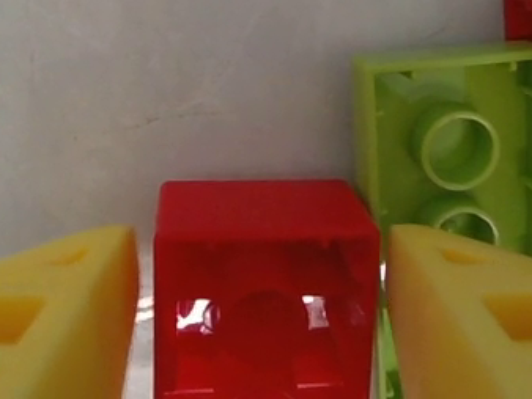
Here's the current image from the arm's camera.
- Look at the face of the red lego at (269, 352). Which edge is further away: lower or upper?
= Lower
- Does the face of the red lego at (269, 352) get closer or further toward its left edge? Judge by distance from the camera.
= Closer
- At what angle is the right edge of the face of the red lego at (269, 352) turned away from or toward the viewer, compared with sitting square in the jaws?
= Away by 8°
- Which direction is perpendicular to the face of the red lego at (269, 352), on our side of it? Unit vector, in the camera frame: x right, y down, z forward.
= x=0.14, y=0.34, z=-0.93
